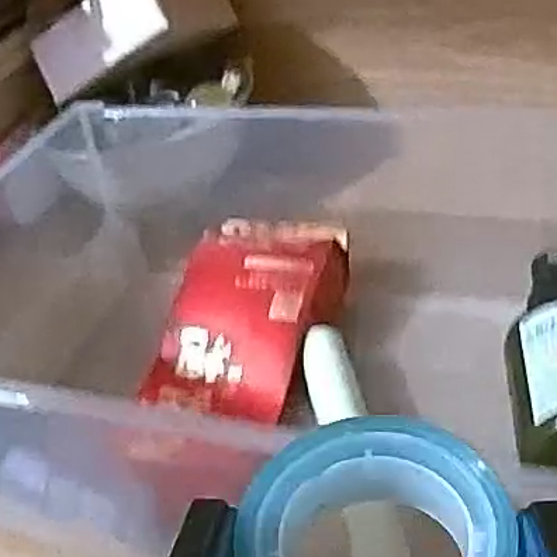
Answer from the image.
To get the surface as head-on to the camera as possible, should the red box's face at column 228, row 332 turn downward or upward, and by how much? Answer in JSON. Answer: {"turn": "down", "degrees": 32}
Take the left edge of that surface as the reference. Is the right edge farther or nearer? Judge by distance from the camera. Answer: Nearer
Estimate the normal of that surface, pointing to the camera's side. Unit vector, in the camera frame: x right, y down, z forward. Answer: x=-0.32, y=-0.55, z=-0.77
